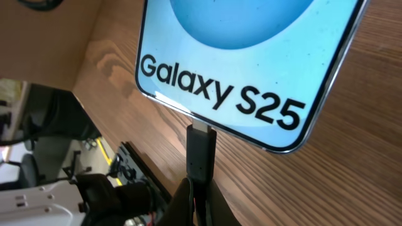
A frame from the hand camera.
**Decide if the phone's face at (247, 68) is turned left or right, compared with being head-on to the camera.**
left

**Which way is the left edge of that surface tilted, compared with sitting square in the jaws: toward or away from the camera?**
away

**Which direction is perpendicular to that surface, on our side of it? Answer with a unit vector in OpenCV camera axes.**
(-0.49, 0.12, -0.86)

